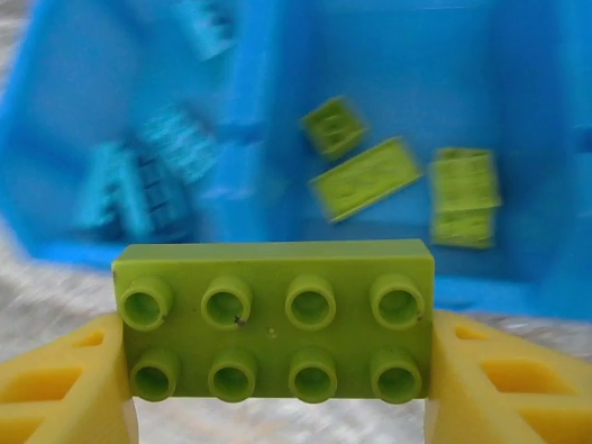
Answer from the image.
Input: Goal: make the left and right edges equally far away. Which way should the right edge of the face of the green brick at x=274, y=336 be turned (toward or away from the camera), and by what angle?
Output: Turn it 5 degrees away from the camera.
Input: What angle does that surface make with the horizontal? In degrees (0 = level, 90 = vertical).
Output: 32 degrees.
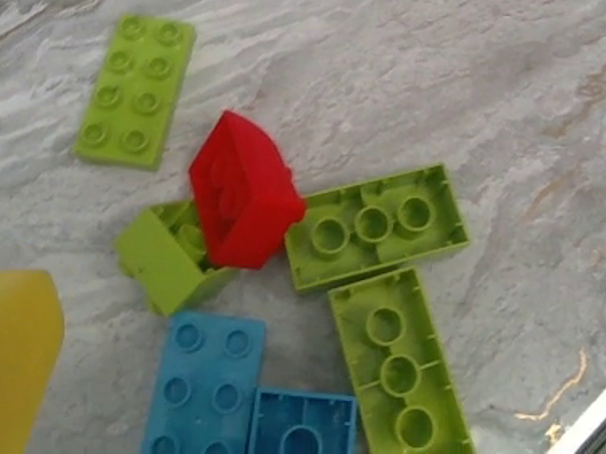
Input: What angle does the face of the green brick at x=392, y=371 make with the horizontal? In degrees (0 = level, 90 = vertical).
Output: 2 degrees.
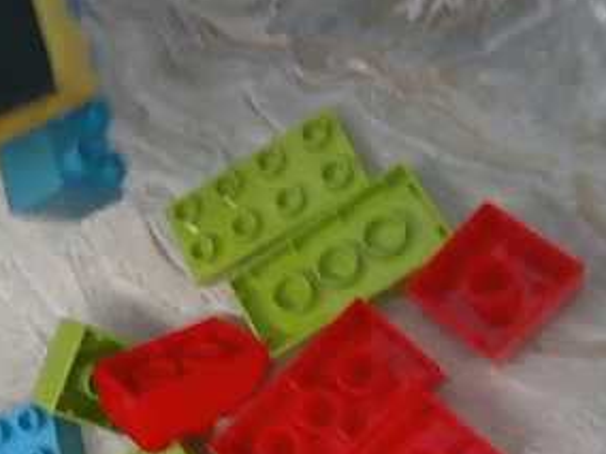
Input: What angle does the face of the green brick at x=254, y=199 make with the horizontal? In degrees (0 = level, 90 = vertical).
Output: 2 degrees.
